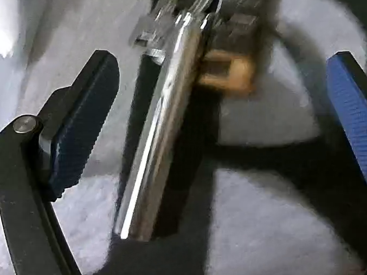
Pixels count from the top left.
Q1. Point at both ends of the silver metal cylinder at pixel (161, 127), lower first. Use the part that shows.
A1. (129, 240) and (195, 11)

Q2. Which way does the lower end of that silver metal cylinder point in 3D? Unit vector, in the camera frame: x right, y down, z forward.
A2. (-0.26, 0.96, -0.07)

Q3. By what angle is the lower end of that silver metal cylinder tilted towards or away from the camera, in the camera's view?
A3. towards the camera by 5 deg

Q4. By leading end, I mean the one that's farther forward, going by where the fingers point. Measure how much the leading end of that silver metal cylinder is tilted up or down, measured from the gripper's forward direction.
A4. up by 42 deg

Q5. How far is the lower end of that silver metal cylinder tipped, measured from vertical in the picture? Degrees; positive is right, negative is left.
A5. -16

